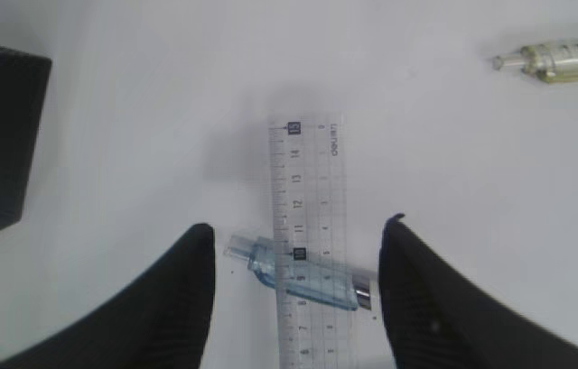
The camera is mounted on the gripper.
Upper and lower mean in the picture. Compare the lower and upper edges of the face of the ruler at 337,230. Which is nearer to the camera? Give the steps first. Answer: Normal (right, down, forward): (-0.04, 0.21, -0.98)
Result: The upper edge
